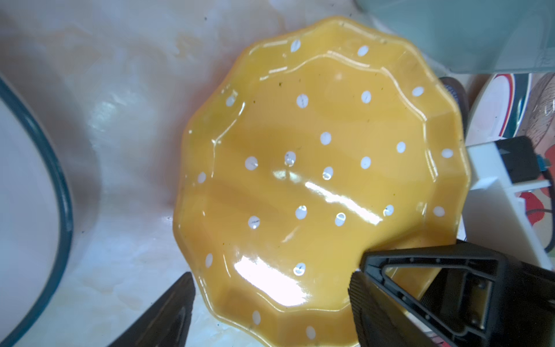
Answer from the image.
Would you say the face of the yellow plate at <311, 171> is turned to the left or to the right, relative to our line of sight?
to the right
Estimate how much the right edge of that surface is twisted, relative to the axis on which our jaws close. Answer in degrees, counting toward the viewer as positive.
-10
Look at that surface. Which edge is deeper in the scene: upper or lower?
the lower edge
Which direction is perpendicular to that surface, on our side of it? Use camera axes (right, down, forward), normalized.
x=0.21, y=0.16, z=-0.96
